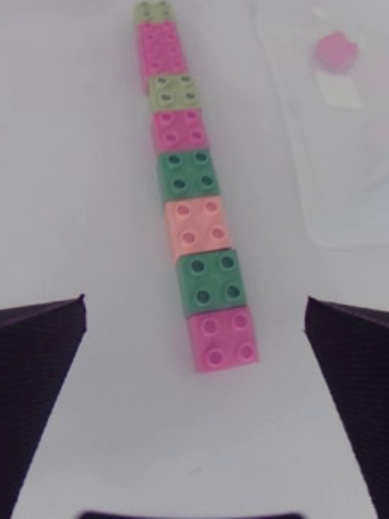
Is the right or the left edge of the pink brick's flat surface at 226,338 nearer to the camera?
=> Left.
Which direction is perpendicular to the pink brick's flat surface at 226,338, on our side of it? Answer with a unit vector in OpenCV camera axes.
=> x=0.13, y=-0.25, z=-0.96
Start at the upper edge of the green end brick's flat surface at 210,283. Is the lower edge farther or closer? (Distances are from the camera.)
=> Closer.
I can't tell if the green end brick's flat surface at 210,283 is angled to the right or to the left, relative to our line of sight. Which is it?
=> Right.
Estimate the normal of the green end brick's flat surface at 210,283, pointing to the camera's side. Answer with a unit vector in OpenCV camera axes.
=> x=0.13, y=-0.27, z=-0.95
